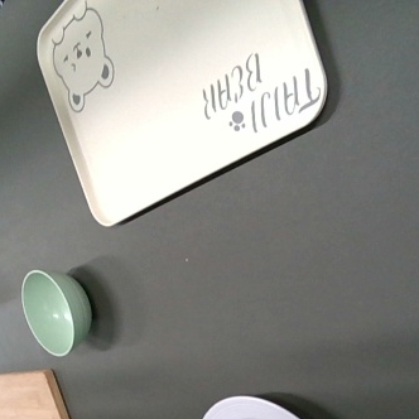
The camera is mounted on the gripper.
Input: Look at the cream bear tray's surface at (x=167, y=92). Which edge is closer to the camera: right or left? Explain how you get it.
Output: Normal (right, down, forward): [-0.65, 0.12, -0.75]
Result: the right edge
